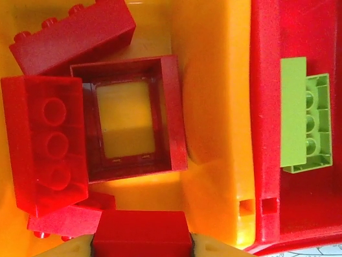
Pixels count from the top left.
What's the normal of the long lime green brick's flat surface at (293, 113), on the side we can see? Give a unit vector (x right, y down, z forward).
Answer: x=0.25, y=0.04, z=-0.97
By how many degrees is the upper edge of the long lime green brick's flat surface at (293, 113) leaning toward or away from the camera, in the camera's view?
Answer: toward by 1 deg
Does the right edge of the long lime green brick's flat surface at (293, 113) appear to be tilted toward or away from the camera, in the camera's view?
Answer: away
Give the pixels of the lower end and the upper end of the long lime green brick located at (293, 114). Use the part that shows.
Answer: (292, 168) and (294, 56)
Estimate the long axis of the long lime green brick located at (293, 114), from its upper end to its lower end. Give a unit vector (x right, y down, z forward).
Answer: x=0.06, y=1.00, z=0.05
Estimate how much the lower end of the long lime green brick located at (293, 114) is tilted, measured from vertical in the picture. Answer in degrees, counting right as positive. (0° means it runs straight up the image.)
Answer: -1
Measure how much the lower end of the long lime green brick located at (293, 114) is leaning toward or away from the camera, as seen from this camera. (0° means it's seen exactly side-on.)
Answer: away by 2 deg
